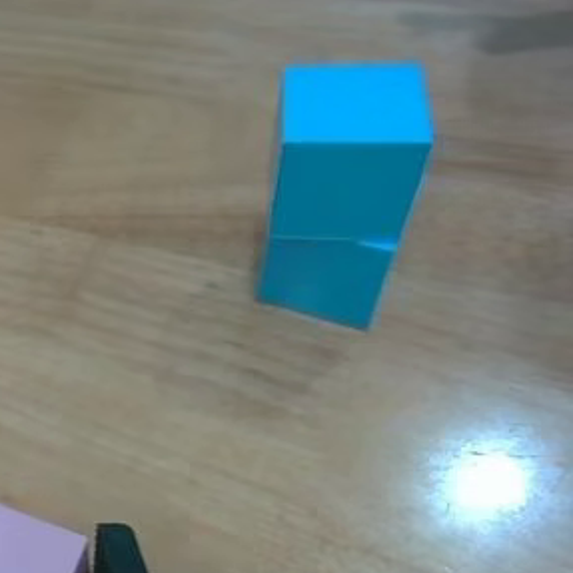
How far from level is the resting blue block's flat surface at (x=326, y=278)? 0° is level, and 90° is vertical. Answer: 90°
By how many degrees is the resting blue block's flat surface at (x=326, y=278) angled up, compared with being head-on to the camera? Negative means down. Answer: -45
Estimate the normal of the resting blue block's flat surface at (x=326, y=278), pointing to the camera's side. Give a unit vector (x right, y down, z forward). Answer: (-0.25, 0.69, -0.68)
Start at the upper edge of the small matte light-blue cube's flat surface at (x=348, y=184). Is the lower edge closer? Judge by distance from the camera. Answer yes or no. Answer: no
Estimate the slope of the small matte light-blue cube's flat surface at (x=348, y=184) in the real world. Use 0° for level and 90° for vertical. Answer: 89°
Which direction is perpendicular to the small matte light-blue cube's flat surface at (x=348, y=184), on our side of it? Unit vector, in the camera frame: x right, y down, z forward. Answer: (-0.02, 0.74, -0.67)
